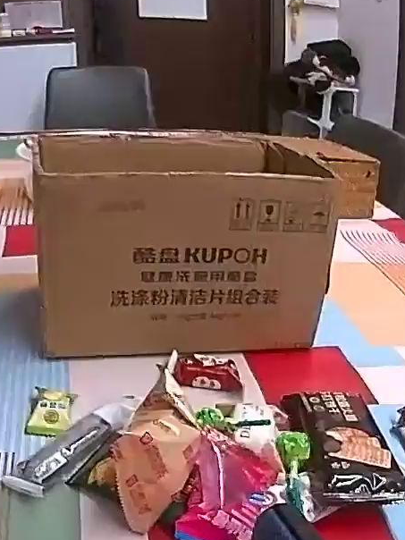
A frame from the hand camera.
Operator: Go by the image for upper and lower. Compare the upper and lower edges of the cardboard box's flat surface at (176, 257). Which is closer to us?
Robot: Upper.
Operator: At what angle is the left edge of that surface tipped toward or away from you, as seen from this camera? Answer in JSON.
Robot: {"direction": "toward", "degrees": 13}
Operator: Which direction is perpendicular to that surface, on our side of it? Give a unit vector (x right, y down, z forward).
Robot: x=0.24, y=0.43, z=-0.87
